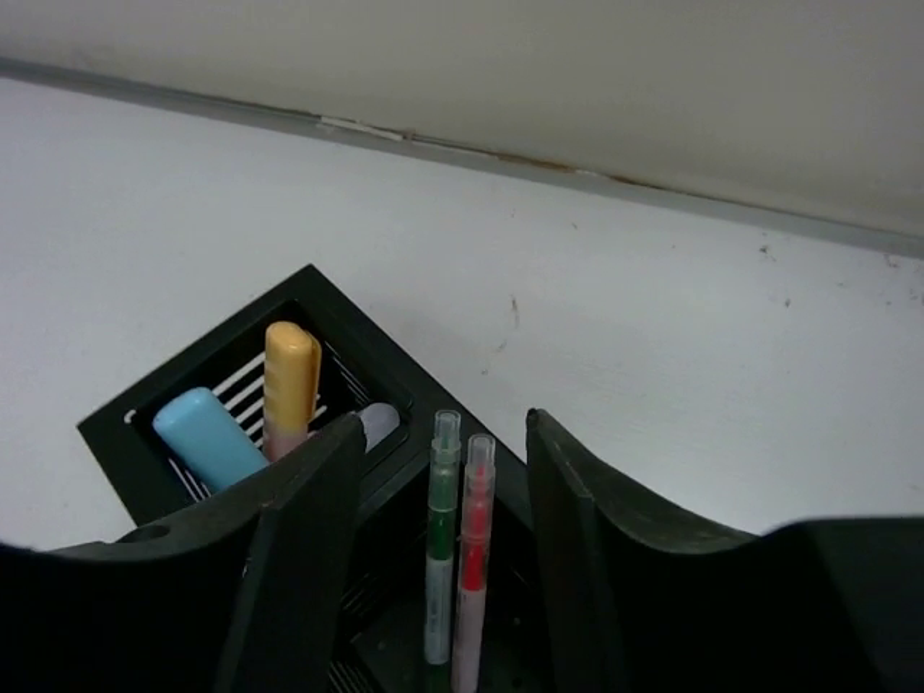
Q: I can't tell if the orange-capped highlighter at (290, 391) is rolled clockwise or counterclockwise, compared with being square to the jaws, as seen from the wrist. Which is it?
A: clockwise
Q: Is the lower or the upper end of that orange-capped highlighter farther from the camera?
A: the lower end
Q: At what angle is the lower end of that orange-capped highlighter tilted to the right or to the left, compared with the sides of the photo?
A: to the left by 5 degrees
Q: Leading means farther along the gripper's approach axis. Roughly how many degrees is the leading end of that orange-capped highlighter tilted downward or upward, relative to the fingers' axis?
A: upward by 62 degrees
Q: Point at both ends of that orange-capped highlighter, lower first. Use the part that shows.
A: (284, 461) and (296, 323)
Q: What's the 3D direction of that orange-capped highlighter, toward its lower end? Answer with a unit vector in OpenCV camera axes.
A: x=-0.19, y=0.91, z=0.37
